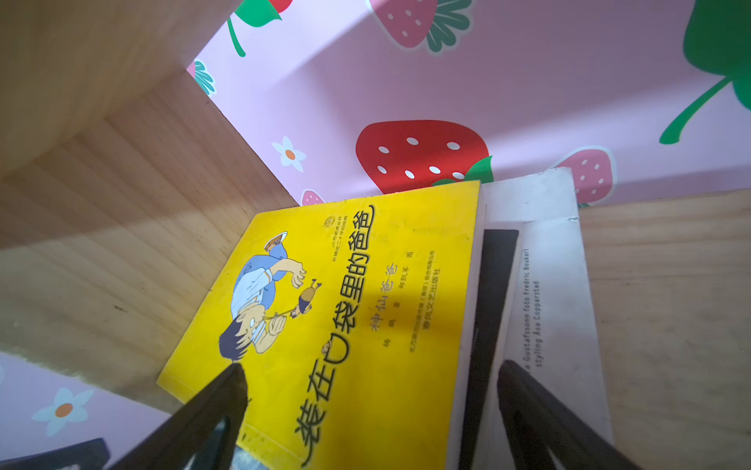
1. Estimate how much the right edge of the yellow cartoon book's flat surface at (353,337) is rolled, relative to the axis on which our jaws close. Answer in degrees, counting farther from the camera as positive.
-28
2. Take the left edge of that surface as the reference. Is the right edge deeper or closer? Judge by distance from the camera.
Closer.
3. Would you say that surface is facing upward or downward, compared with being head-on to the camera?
Up.
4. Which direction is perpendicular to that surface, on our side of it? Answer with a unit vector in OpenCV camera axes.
(-0.46, -0.56, -0.69)
